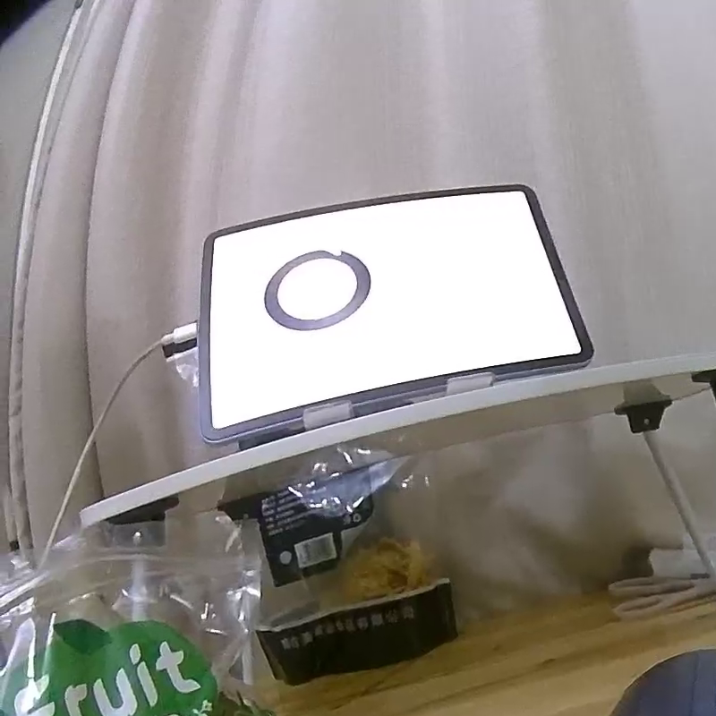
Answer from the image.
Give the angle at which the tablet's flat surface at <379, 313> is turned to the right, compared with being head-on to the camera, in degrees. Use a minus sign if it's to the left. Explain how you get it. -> Normal (right, down, forward): x=-0.04, y=-0.61, z=-0.79
Result: -1
